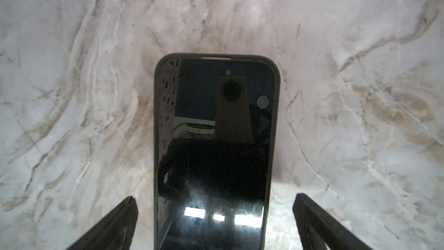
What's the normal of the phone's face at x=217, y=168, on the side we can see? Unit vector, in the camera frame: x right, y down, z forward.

[-0.05, 0.22, -0.97]

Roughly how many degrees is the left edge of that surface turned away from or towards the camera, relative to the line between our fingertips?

away from the camera by 6°

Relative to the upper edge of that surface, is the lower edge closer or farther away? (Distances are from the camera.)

farther away

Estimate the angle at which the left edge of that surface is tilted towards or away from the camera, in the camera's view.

away from the camera by 5°

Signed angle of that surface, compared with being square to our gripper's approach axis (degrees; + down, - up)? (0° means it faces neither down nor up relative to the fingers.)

-17

